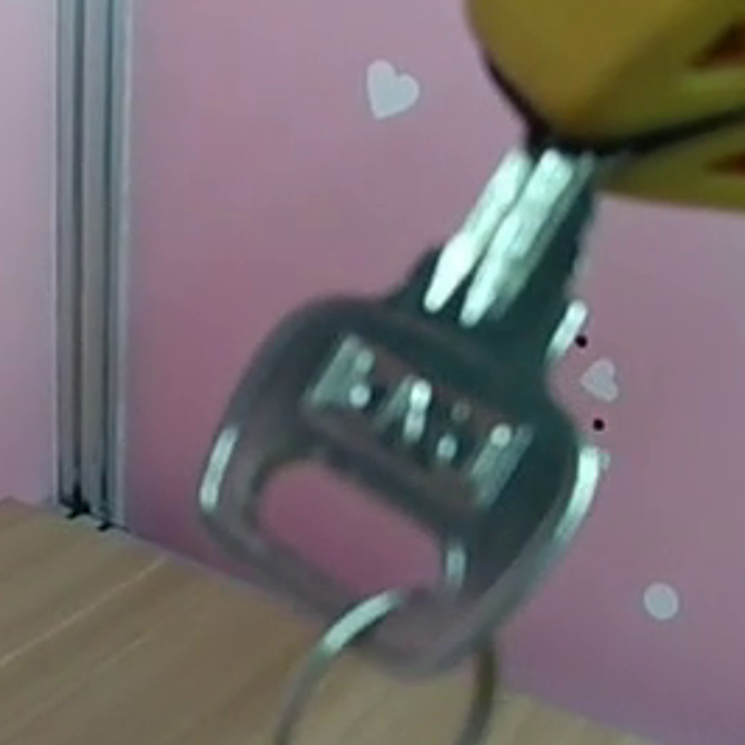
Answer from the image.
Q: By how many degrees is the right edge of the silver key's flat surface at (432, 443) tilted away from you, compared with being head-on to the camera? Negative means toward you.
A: -14
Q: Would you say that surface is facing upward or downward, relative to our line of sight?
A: Up.
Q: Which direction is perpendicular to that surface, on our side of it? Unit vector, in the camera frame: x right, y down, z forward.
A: [-0.29, -0.23, -0.93]
